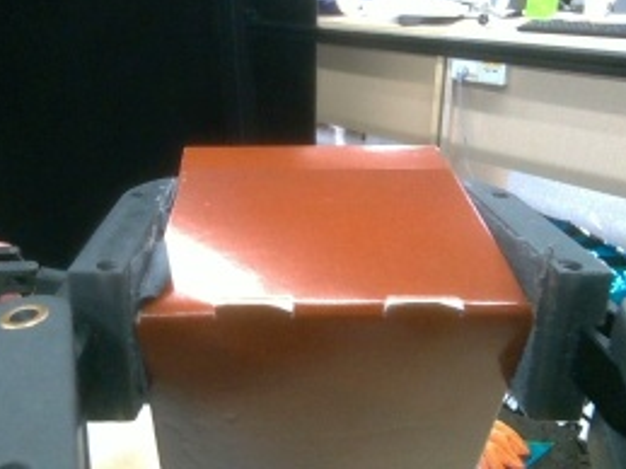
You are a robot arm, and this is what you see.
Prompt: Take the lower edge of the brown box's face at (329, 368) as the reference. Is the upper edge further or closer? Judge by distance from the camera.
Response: Closer

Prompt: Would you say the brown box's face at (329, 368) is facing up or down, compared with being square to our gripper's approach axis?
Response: Down

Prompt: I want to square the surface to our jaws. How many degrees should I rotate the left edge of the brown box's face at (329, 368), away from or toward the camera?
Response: Turn it away from the camera by 1 degree

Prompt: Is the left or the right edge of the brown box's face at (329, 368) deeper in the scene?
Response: The right edge

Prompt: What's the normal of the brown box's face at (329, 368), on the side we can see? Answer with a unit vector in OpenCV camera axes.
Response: x=0.10, y=0.57, z=-0.82

